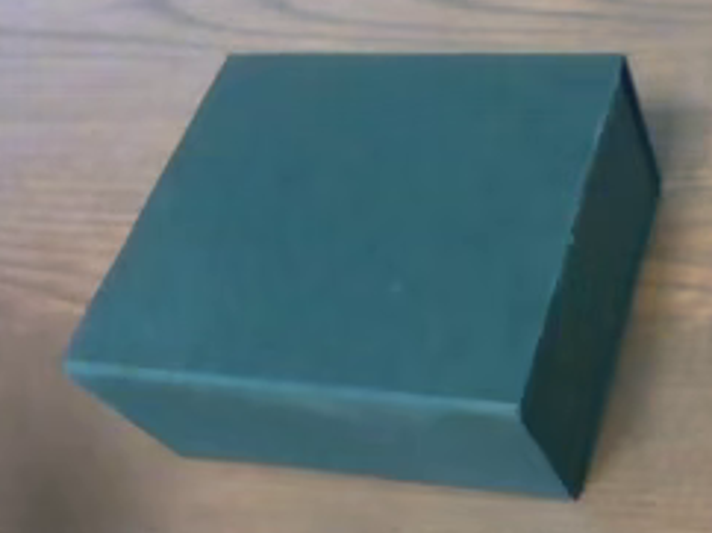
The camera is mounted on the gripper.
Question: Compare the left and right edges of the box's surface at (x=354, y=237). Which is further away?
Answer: the left edge

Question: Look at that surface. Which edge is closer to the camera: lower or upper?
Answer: the lower edge

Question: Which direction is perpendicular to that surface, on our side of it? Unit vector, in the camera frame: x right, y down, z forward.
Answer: x=-0.43, y=-0.58, z=-0.69

